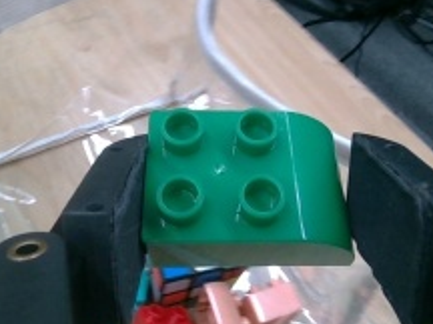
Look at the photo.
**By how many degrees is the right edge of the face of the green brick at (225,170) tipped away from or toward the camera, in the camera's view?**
Away from the camera by 3 degrees.

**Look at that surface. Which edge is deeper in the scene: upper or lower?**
The upper edge.

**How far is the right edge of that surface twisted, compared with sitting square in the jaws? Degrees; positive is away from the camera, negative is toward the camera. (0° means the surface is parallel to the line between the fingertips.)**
1

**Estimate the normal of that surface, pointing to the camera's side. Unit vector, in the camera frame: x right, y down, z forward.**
x=0.03, y=-0.48, z=-0.88

